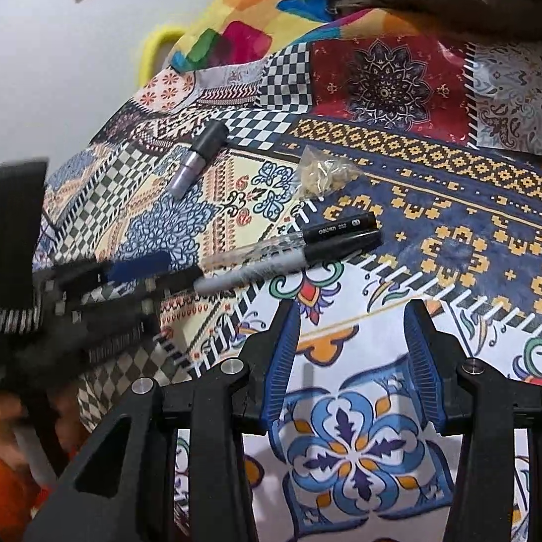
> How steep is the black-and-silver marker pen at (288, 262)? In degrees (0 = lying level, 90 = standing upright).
0°.
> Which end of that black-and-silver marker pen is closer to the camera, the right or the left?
The right end.
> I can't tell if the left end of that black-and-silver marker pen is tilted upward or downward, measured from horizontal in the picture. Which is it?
Downward.
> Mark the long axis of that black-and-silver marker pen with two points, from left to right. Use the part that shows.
(194, 290) and (382, 233)
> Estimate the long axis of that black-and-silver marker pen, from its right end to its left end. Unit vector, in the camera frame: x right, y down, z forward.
[-0.91, 0.27, 0.33]
